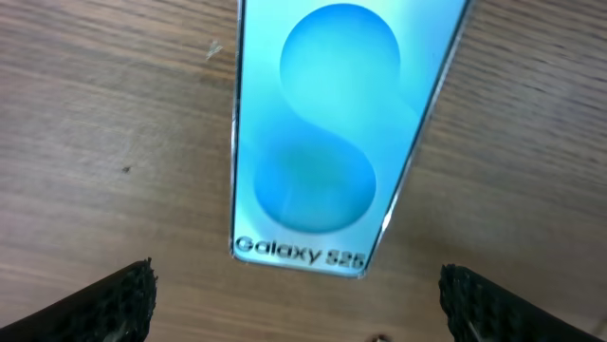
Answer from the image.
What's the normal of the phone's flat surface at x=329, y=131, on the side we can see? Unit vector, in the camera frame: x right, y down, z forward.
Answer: x=-0.05, y=0.51, z=-0.86
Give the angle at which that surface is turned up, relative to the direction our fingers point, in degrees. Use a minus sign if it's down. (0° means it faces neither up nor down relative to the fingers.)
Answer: -5
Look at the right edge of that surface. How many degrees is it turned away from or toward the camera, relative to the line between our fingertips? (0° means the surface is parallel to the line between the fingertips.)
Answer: 2° toward the camera
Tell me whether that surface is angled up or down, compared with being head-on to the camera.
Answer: down
